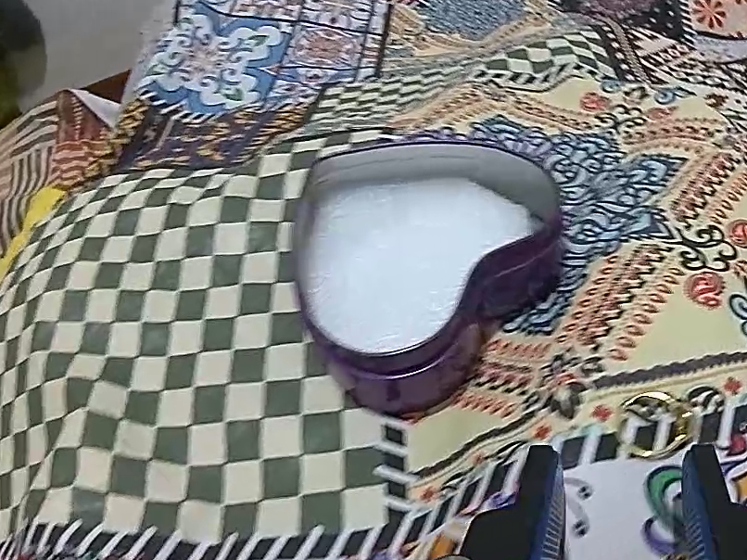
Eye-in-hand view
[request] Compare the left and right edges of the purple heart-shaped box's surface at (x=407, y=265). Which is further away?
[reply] The left edge
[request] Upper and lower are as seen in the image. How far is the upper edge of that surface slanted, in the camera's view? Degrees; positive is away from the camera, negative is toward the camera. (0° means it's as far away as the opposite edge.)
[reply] 44
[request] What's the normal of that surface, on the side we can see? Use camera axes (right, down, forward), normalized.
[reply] [-0.24, -0.67, -0.70]
